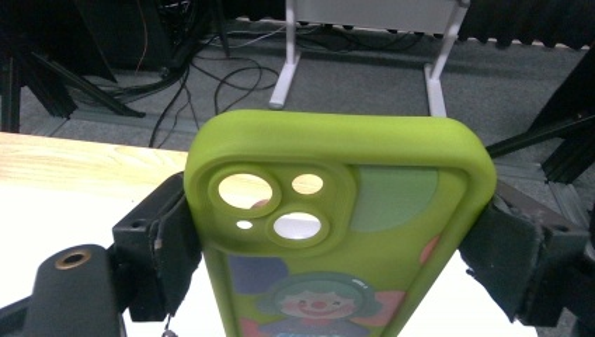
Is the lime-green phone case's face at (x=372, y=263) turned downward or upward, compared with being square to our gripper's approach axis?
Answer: down
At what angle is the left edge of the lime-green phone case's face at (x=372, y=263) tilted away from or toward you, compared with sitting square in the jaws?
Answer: 0°
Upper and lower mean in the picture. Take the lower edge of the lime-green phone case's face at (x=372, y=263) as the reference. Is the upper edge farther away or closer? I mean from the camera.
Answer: closer
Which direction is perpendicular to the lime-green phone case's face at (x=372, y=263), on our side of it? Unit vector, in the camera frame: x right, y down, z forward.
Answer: [0.00, 0.60, -0.80]
